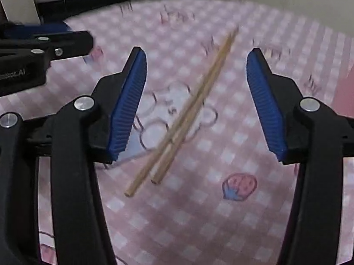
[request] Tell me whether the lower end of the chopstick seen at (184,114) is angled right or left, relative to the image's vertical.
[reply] Left.
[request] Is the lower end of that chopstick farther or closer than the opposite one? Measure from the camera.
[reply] Closer.
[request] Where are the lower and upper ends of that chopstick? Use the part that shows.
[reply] (126,196) and (237,27)
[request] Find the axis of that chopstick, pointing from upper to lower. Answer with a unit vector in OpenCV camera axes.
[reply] [-0.47, 0.76, -0.45]
